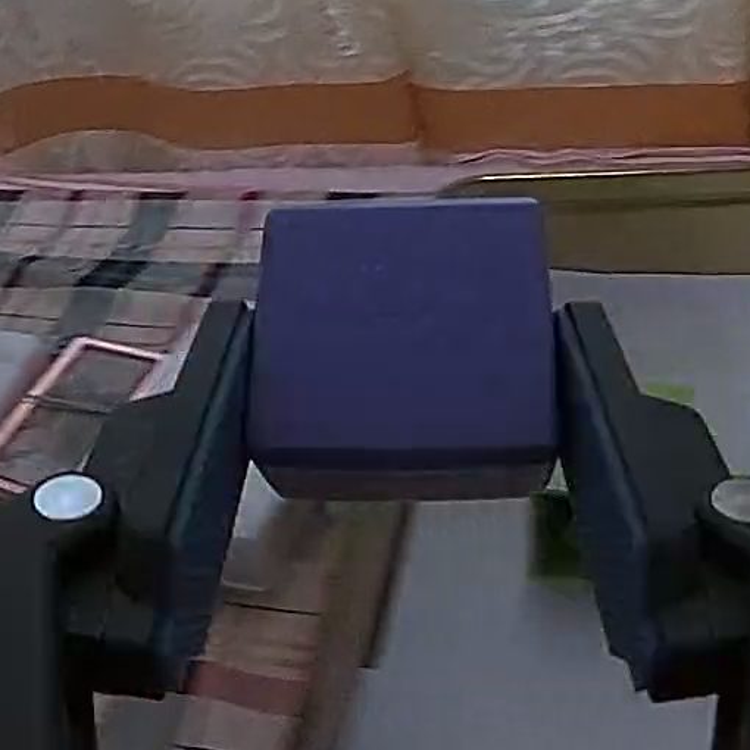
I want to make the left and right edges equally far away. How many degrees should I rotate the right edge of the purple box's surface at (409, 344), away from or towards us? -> turn it away from us by 2°
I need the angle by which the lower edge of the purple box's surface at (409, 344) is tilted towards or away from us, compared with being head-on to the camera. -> towards by 20°
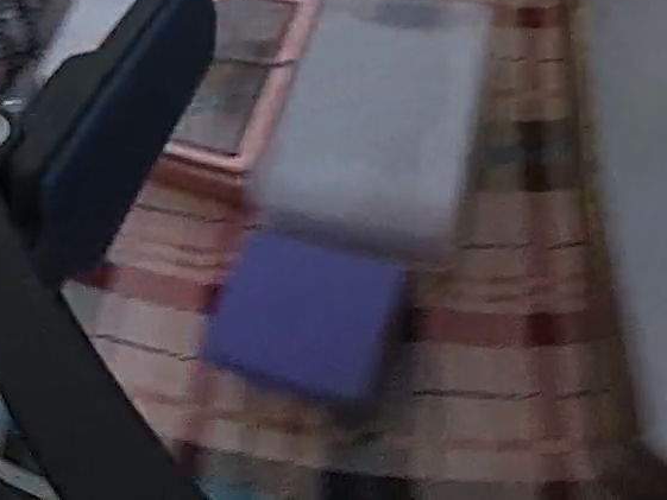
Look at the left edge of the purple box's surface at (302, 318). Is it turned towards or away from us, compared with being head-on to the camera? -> away
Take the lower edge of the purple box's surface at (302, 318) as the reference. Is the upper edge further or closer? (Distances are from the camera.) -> further
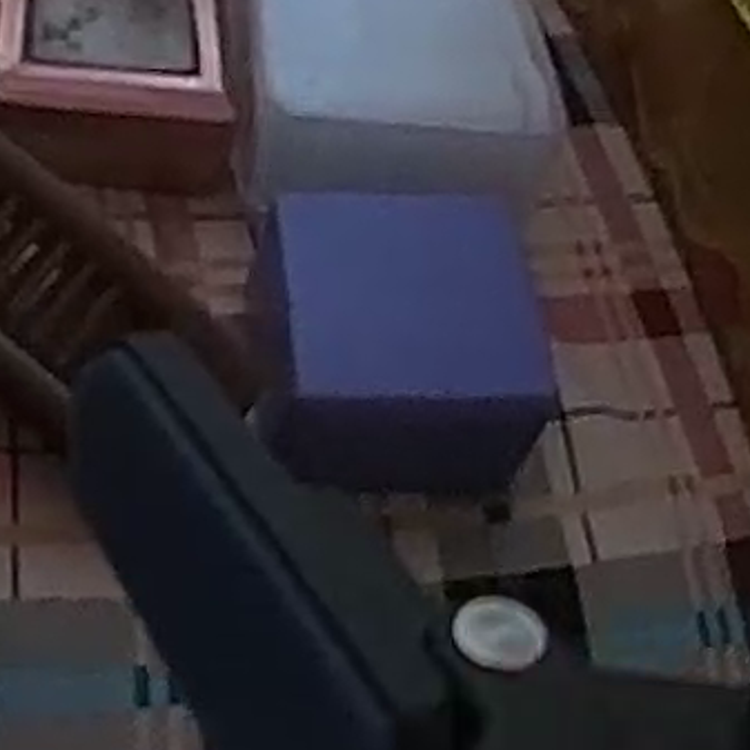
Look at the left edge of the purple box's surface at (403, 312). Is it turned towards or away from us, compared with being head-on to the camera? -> towards
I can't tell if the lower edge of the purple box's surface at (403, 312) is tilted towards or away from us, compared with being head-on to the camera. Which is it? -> towards
